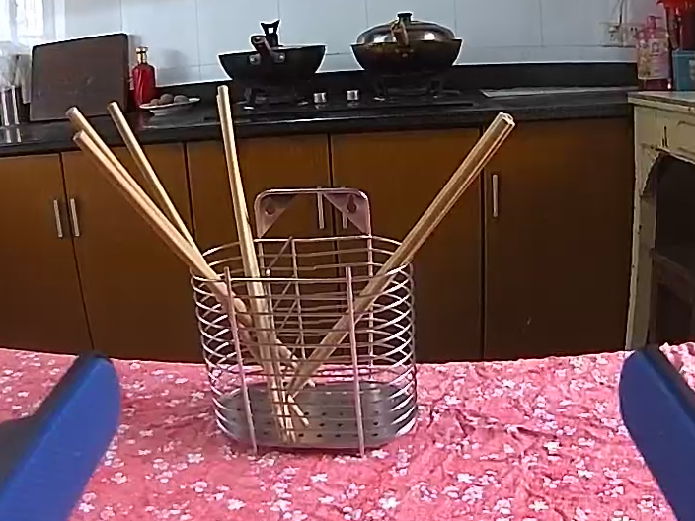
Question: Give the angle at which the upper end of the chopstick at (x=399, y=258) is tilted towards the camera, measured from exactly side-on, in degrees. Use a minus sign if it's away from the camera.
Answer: 14

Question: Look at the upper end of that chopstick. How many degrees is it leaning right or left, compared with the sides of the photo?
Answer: Right by 39 deg

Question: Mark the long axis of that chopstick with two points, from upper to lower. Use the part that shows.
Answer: (x=511, y=116) and (x=285, y=397)

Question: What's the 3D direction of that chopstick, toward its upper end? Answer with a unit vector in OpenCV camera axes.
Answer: (0.59, -0.76, -0.27)

